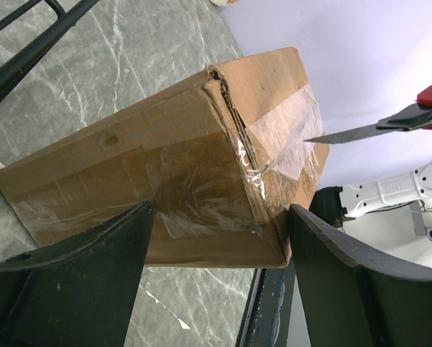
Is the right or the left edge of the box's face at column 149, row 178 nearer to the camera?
right
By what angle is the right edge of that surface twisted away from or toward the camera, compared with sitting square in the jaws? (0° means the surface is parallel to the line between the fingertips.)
23° toward
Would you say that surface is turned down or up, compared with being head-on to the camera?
down
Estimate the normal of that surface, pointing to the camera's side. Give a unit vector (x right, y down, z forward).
(-0.45, 0.41, -0.79)
